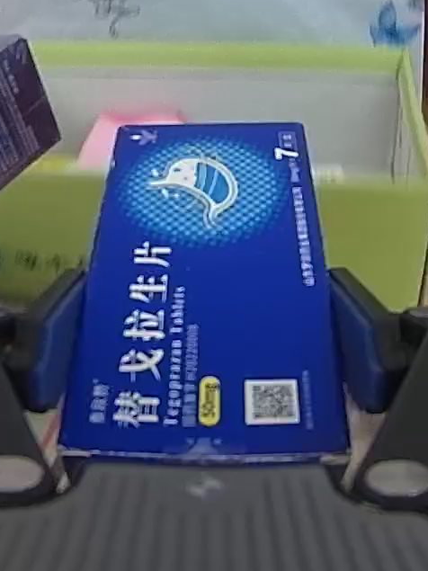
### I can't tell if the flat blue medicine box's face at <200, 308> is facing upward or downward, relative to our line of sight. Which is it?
upward

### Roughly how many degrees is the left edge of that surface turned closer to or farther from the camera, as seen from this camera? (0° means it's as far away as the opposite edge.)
3° farther from the camera

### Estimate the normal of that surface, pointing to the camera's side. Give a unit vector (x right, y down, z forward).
(-0.02, -0.63, -0.78)

